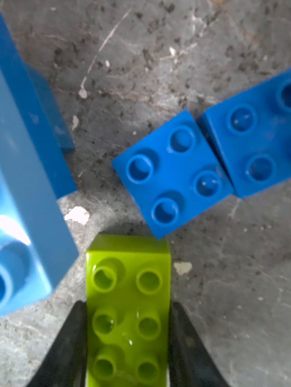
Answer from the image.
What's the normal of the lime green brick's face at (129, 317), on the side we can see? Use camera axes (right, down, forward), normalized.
x=0.02, y=0.08, z=-1.00

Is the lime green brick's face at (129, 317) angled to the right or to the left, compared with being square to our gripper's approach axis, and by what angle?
To the left by 2°

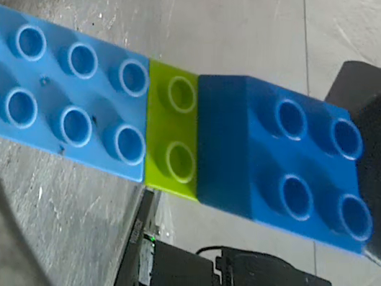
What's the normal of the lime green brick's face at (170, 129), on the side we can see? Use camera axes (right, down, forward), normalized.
x=0.58, y=0.09, z=-0.81

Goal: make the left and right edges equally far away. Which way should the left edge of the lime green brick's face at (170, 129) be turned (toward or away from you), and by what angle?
Turn it away from me by 34°

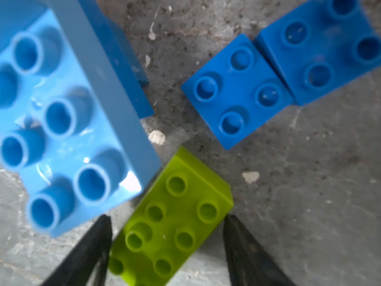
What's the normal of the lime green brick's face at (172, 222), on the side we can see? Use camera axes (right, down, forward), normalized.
x=-0.06, y=0.20, z=-0.98

